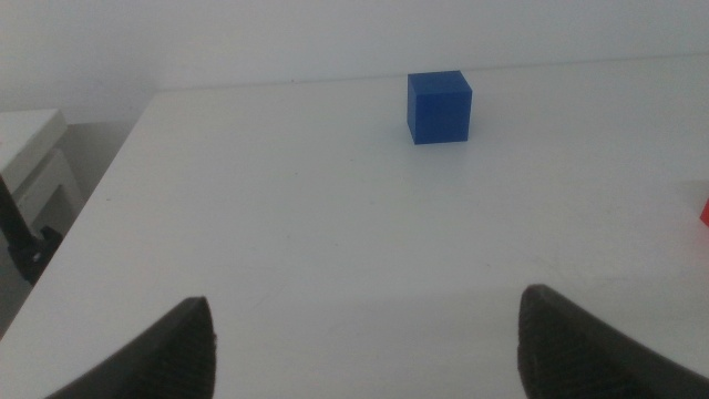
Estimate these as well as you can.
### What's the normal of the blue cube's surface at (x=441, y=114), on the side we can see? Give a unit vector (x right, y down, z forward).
x=0.06, y=0.68, z=-0.73

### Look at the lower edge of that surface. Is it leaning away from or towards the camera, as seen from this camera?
Away

